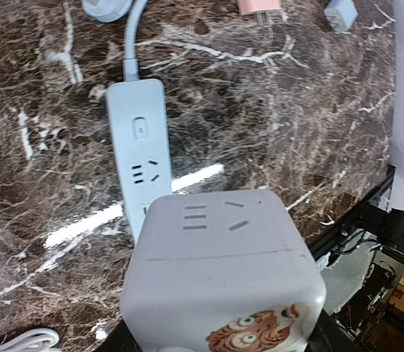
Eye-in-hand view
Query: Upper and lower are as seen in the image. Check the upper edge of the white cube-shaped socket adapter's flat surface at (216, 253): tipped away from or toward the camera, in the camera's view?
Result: away from the camera
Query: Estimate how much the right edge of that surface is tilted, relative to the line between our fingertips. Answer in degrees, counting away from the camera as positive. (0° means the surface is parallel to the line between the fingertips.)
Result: -1
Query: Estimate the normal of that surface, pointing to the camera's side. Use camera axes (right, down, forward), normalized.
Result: (-0.08, -0.91, -0.41)
